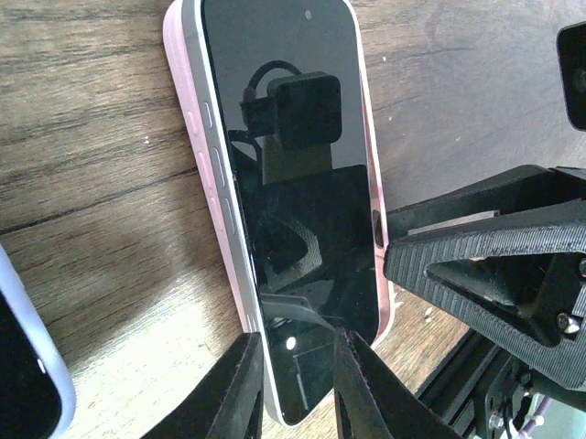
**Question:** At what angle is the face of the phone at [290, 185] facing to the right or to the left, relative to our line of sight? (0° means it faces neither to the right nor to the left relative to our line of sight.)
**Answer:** right by 40°

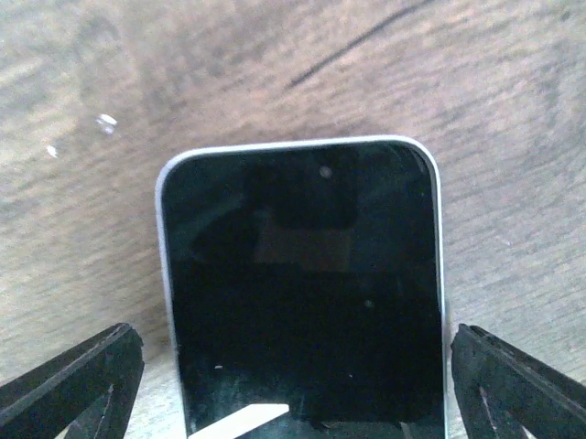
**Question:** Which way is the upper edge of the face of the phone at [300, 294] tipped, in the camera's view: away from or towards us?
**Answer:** towards

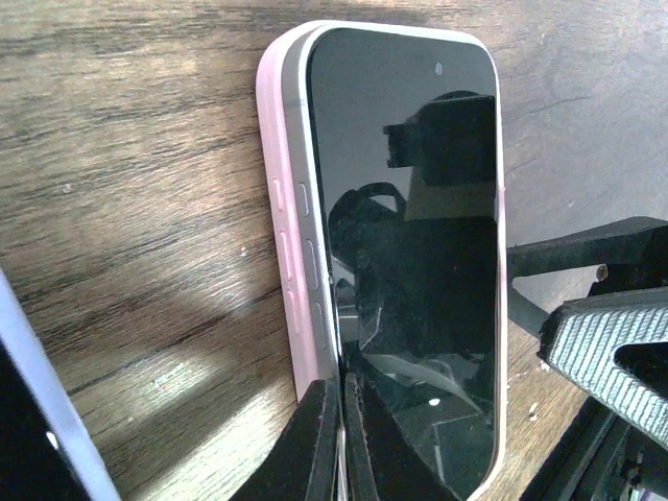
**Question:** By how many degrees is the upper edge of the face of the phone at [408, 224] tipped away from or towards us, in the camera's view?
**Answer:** towards by 6°

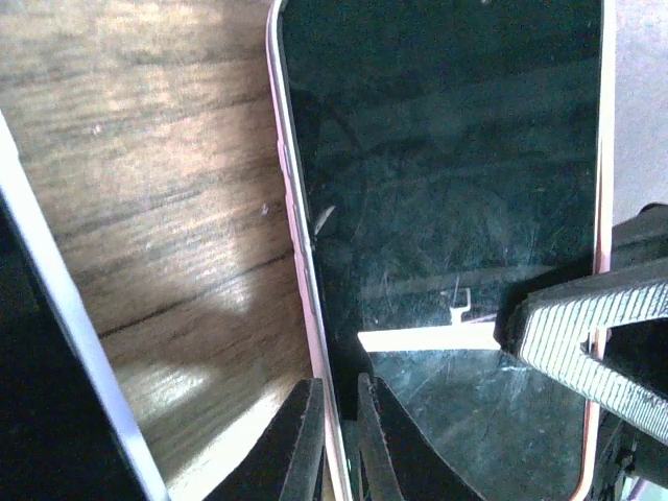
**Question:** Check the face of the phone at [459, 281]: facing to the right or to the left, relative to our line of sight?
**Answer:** right

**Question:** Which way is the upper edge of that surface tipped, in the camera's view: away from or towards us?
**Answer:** towards

